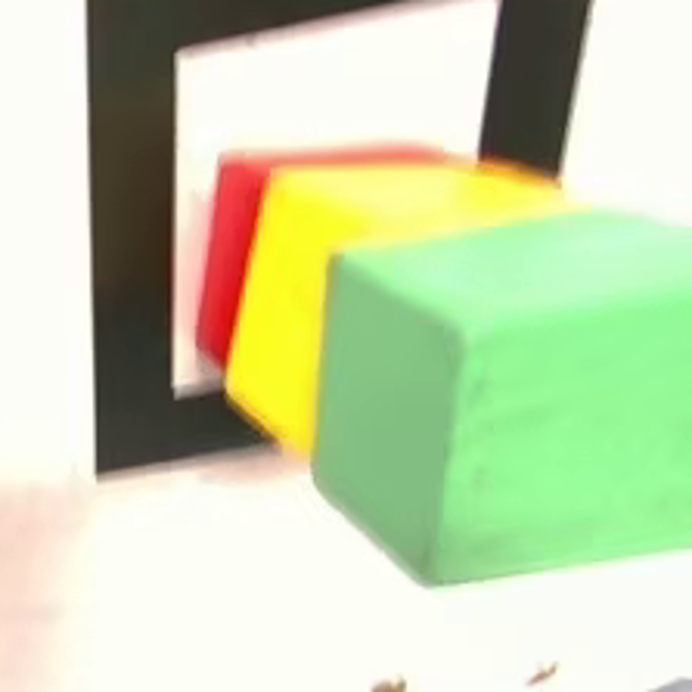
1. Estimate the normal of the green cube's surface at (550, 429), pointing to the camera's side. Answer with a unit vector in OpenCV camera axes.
x=0.42, y=0.23, z=-0.88
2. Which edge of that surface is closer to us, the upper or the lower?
upper
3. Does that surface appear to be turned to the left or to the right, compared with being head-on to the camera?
right
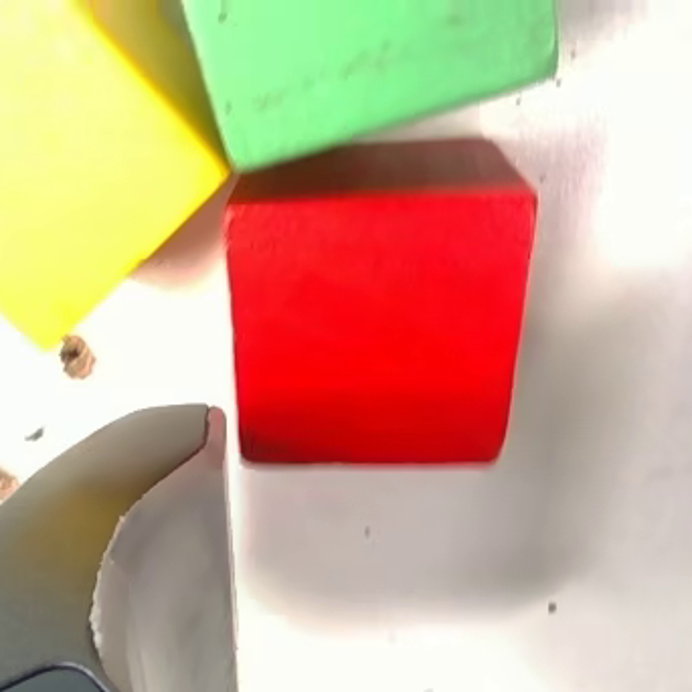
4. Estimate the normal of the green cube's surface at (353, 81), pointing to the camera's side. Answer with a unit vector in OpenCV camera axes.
x=-0.02, y=0.38, z=-0.92
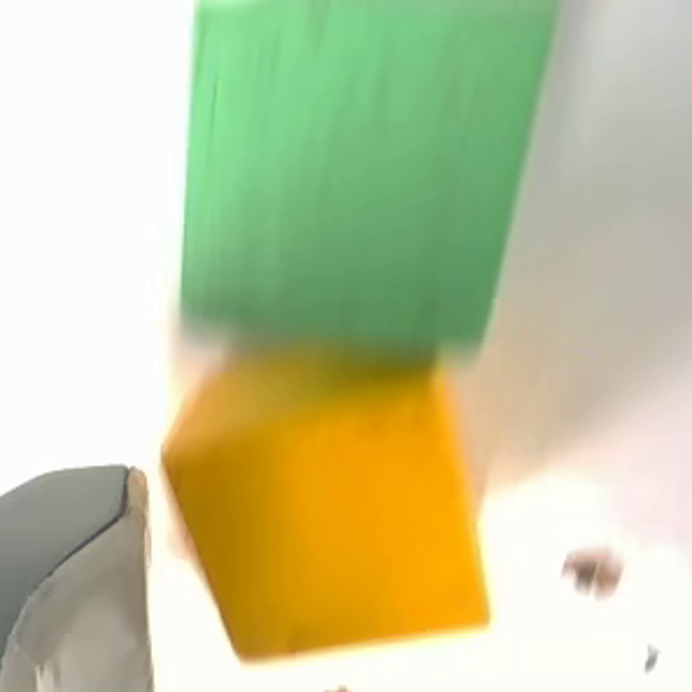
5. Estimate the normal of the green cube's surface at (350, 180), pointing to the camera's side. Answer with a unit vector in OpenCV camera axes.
x=-0.09, y=0.31, z=-0.95
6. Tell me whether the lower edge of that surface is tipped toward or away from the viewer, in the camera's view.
away
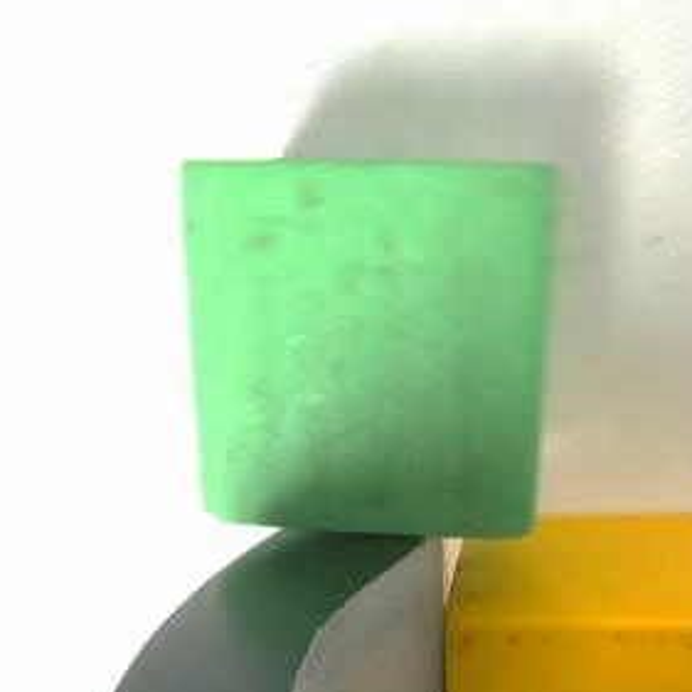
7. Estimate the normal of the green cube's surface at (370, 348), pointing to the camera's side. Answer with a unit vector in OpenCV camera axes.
x=-0.24, y=0.14, z=-0.96
